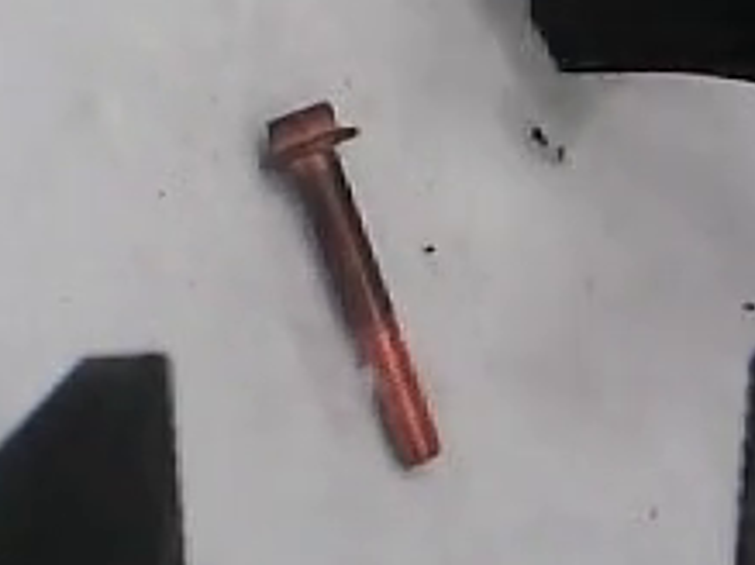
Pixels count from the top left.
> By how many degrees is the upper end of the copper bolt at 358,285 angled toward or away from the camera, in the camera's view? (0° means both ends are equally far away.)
0°
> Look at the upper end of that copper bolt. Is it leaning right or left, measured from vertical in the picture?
left
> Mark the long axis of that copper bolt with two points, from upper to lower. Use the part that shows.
294,112 and 425,464
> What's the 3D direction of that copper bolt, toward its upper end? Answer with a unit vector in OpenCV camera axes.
[-0.36, -0.93, -0.01]
